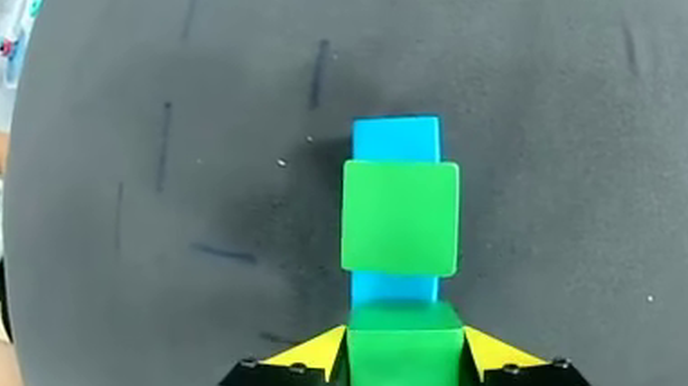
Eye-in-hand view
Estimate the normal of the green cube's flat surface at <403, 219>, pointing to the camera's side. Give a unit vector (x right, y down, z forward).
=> x=-0.23, y=-0.03, z=-0.97
